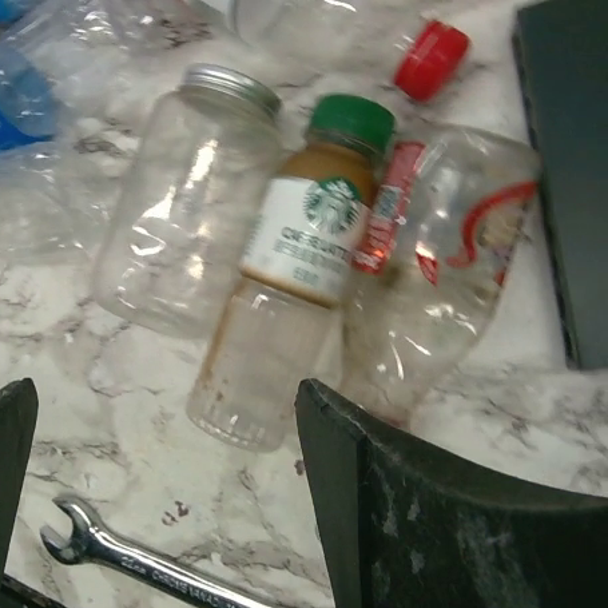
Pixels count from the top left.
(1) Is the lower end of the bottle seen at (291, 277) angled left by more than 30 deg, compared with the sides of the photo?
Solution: no
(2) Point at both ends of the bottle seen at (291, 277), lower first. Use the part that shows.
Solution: (226, 441) and (362, 98)
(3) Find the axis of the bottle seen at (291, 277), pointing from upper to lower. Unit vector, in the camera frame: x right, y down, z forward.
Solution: x=-0.36, y=0.93, z=0.02
